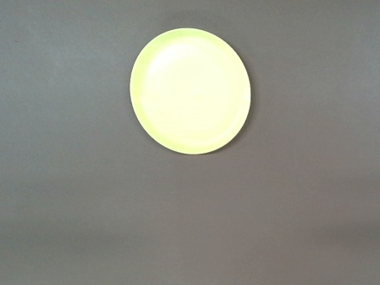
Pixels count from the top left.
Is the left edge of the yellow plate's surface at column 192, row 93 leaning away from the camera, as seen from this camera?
yes
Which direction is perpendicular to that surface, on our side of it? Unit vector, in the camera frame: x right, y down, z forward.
x=-0.19, y=0.13, z=-0.97
